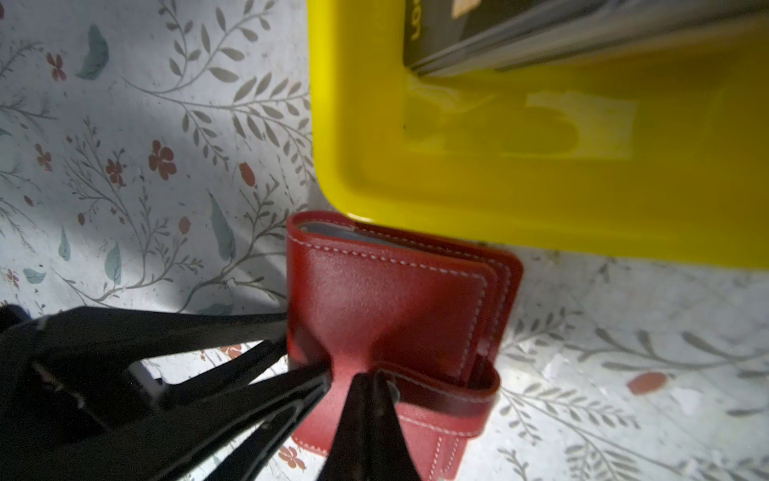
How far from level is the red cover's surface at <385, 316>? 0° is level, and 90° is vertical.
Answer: 5°
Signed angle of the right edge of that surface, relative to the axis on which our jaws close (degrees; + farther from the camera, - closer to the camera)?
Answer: -14
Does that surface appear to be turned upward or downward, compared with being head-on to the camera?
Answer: downward
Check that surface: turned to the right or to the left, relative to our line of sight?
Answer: to the left
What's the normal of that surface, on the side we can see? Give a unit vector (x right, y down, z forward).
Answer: (-0.21, 0.29, -0.94)
